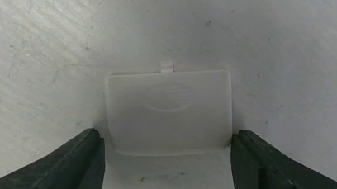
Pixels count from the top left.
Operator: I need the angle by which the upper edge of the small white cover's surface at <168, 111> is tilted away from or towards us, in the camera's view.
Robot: 24° towards
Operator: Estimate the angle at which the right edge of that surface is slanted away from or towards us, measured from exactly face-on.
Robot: 2° towards
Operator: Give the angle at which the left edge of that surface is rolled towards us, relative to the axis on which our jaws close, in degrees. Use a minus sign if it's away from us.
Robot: -2
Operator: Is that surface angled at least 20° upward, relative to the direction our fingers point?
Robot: Yes
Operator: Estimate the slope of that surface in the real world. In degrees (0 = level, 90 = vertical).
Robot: 2°
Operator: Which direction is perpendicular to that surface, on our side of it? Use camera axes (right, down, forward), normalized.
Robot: [-0.04, 0.36, -0.93]
